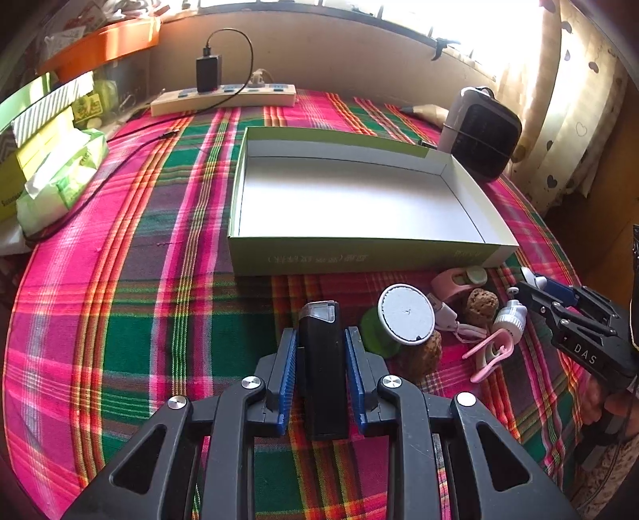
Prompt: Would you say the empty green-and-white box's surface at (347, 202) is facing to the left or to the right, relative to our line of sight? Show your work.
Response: Normal (right, down, forward): x=0.17, y=-0.58, z=-0.79
Result: Right.

